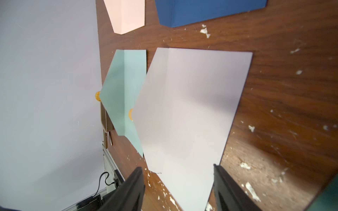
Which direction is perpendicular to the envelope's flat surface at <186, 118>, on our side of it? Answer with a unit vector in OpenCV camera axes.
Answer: x=-0.74, y=0.07, z=-0.66
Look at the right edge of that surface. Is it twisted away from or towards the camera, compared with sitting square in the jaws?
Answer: towards
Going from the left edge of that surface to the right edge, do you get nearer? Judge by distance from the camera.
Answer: yes
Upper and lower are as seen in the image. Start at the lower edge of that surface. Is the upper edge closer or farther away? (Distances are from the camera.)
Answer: closer
